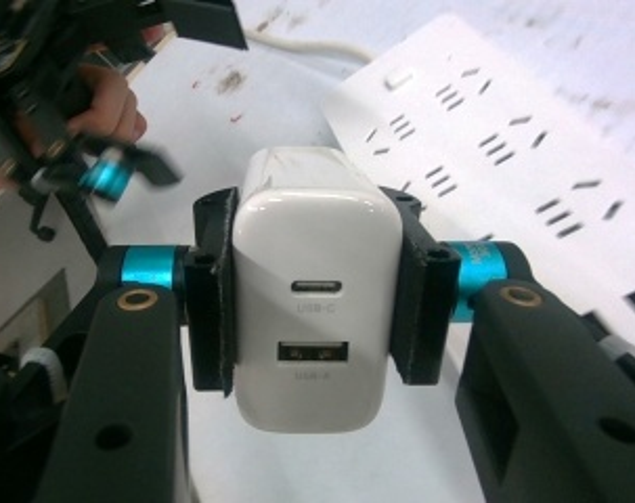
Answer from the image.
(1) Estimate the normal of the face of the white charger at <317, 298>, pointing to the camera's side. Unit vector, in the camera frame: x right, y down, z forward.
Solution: [0.10, 0.32, -0.94]
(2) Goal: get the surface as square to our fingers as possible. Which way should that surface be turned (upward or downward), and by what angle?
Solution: 0°.
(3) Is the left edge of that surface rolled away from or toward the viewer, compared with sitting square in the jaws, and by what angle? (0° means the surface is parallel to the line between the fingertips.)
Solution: 1° away.
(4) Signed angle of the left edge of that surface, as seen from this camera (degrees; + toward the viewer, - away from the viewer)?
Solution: 6
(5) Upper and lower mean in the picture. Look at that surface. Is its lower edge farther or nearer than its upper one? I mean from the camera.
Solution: Farther.
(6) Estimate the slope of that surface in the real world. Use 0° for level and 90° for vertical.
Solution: 59°.
